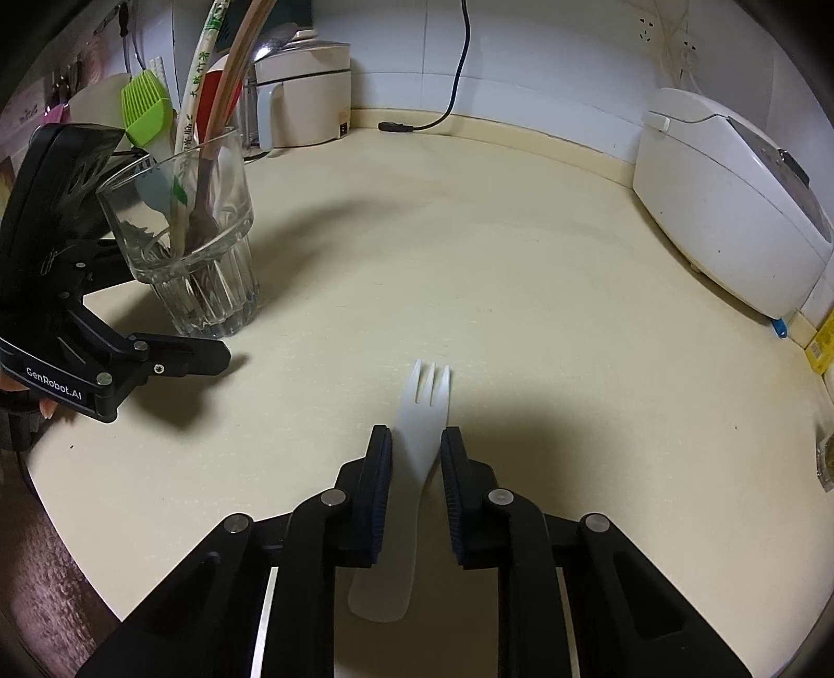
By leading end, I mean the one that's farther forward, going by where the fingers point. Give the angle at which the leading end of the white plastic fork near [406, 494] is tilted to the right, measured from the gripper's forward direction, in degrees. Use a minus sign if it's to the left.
11
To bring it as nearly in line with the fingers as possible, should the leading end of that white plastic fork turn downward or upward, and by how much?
Turn it 37 deg downward.
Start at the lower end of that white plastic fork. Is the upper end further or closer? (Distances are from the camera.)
Further.
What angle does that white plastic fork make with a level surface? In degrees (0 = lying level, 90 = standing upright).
1 deg.
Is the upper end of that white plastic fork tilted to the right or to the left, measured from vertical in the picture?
To the right.
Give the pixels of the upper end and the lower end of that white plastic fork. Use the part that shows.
[429, 361] and [382, 623]
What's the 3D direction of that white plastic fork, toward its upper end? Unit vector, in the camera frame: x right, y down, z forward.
(0.15, -0.74, 0.65)
